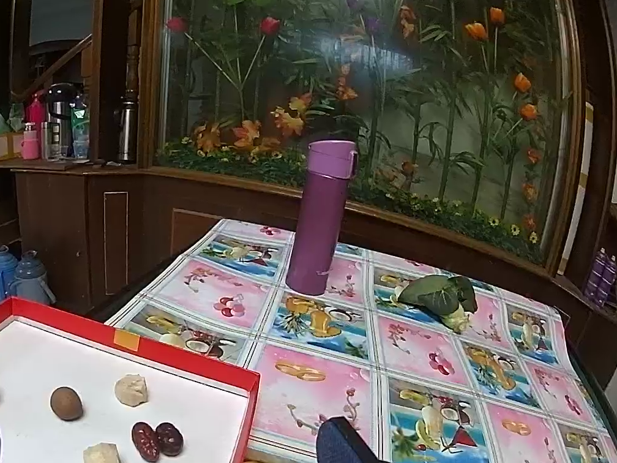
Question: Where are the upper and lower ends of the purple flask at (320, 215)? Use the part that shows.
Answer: (334, 137) and (302, 293)

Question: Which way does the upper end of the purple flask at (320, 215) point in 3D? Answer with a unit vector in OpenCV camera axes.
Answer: (0.22, -0.94, -0.26)

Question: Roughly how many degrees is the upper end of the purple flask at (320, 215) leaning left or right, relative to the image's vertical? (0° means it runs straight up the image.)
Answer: 12° right

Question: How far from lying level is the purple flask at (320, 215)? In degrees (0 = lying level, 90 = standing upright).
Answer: 87°

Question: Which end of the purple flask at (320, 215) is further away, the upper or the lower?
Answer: Lower

